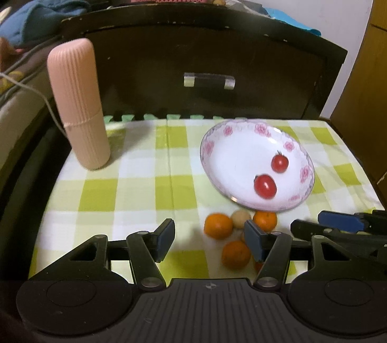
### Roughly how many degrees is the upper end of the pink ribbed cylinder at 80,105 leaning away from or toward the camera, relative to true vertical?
0°.

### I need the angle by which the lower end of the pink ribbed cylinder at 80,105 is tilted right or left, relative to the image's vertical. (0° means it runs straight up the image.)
Right by 11°.

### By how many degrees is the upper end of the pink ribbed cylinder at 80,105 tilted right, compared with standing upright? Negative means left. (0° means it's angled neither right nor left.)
2

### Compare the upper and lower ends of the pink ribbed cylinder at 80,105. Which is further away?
Lower.

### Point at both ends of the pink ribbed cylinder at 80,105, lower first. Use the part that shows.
97,169 and 71,40

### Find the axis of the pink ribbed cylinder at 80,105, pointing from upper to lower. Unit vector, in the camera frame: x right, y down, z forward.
[-0.12, 0.66, 0.74]

